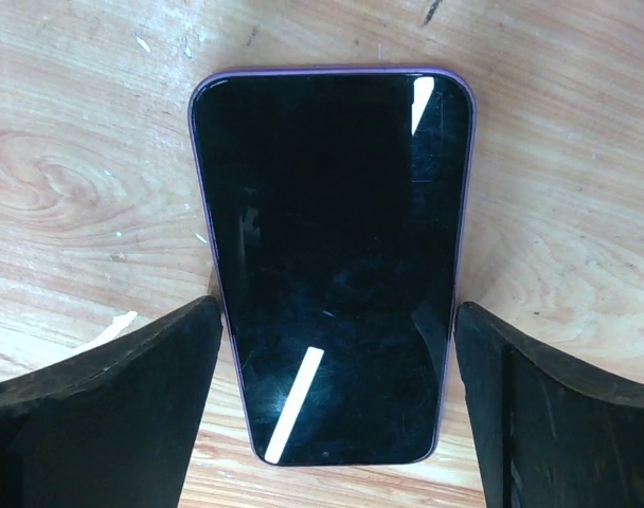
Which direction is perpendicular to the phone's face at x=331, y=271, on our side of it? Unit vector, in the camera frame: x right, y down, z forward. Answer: x=-0.04, y=0.47, z=-0.88
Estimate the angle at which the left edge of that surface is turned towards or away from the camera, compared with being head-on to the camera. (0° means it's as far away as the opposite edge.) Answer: away by 2°
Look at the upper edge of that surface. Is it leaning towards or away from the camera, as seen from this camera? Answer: towards
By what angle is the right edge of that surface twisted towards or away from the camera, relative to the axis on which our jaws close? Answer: away by 2°
